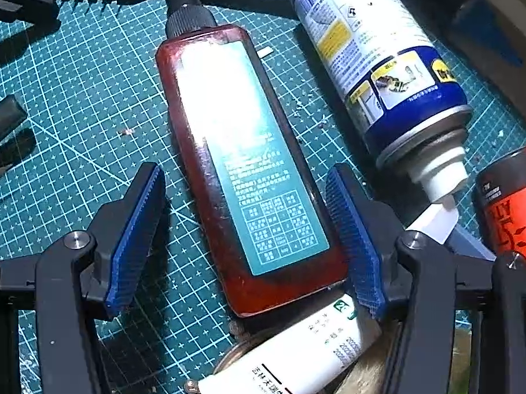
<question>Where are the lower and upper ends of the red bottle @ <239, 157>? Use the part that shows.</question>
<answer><292, 304> and <190, 8></answer>
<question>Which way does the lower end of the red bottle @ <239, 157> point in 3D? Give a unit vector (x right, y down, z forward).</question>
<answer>x=0.33, y=0.92, z=-0.22</answer>
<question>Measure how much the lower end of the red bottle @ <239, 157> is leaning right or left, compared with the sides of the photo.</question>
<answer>Right by 19 deg</answer>
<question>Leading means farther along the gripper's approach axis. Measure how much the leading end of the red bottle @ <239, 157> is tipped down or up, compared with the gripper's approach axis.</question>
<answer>Up by 42 deg</answer>
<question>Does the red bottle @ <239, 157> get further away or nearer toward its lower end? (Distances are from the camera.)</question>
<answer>Nearer</answer>
